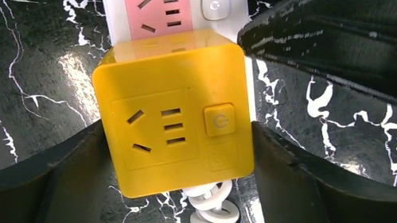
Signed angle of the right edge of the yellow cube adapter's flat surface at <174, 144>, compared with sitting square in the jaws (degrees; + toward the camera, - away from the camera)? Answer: -6
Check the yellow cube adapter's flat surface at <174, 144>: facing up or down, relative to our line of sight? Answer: Down
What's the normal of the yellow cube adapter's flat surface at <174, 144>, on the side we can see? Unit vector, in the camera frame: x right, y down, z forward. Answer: x=0.14, y=0.33, z=-0.93
